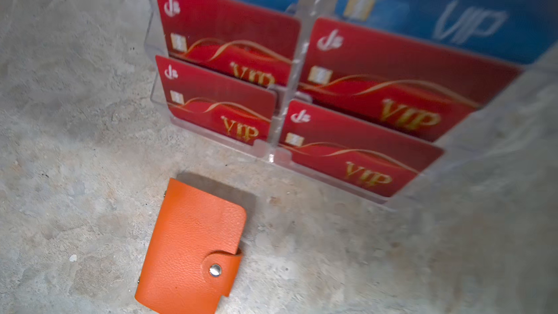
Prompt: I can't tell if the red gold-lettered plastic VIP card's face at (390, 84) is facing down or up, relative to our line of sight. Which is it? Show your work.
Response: Normal (right, down, forward): x=-0.31, y=0.75, z=-0.59
Result: down

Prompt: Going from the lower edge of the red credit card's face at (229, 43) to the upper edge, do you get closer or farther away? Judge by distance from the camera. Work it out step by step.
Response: Normal (right, down, forward): x=-0.30, y=0.67, z=-0.68
Result: closer

